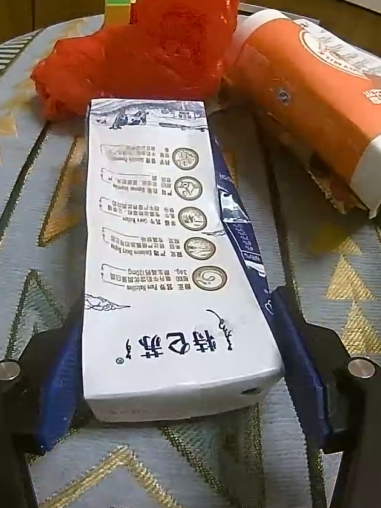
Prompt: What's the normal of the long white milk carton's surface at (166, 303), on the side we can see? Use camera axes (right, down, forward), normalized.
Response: [0.15, -0.60, -0.79]

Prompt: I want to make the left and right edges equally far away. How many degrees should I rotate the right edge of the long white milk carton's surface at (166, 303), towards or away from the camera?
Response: turn it 6° towards the camera

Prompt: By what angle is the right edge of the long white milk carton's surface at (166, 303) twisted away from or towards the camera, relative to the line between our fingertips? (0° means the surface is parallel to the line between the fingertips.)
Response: 7° away

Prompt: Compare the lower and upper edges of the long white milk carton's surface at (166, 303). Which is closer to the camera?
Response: lower

